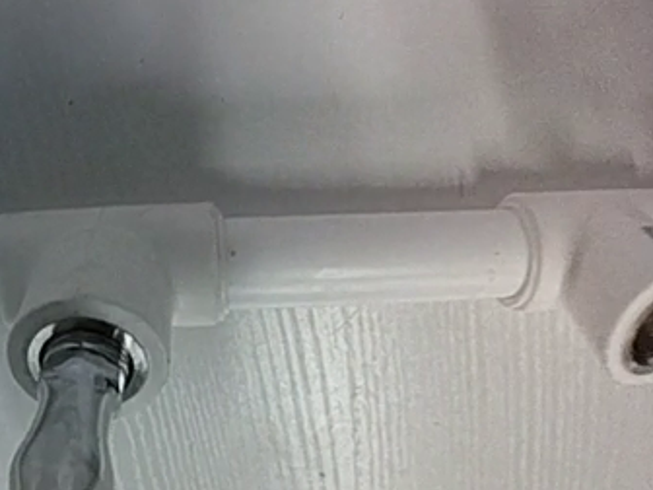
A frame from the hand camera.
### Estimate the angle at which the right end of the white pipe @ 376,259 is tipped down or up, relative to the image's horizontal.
2 degrees up

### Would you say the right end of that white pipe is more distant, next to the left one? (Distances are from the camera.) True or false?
True

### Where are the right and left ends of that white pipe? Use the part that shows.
528,252 and 224,265

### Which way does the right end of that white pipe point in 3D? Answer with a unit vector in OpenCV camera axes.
[0.99, -0.03, 0.17]

